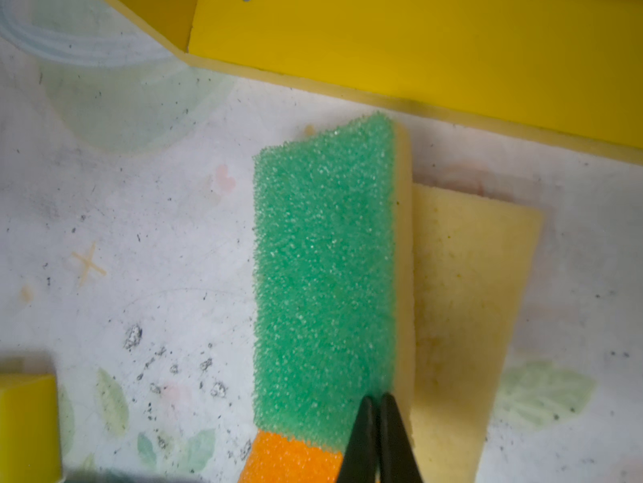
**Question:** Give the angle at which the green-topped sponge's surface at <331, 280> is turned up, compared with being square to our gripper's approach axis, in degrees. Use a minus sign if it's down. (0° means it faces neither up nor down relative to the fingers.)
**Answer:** 30

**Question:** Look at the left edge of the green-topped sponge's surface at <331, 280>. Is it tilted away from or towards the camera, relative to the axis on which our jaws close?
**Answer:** away from the camera

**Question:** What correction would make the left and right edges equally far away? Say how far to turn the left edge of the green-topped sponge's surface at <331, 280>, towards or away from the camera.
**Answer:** turn it 33 degrees towards the camera

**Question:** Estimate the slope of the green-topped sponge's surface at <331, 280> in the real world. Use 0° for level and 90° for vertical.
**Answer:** 11 degrees

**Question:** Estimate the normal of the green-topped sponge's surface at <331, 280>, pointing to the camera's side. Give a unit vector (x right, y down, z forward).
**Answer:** x=-0.57, y=-0.09, z=-0.81

